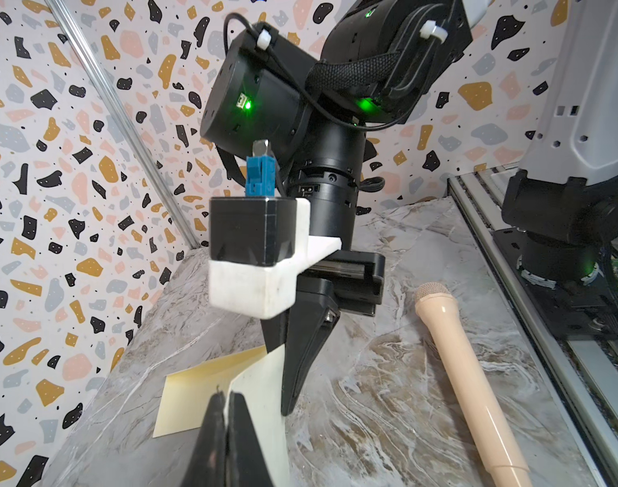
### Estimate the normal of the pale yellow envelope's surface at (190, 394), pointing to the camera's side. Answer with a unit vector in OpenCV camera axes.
x=-0.26, y=-0.79, z=-0.56

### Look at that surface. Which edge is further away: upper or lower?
upper

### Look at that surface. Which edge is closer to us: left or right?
right

